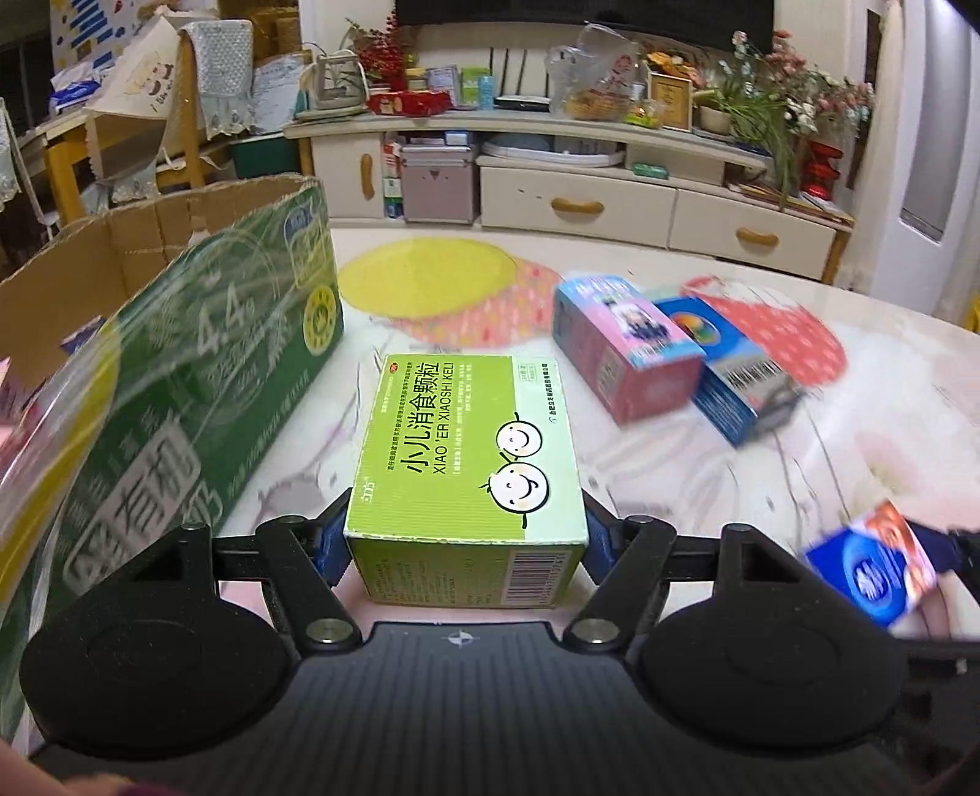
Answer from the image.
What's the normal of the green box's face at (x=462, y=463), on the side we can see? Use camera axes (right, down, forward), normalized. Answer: x=0.04, y=-0.71, z=-0.71
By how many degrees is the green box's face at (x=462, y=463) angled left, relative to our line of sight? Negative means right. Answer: 0
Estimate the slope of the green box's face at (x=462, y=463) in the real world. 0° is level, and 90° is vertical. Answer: 3°.
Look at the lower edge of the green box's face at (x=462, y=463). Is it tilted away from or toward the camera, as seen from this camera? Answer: Toward.
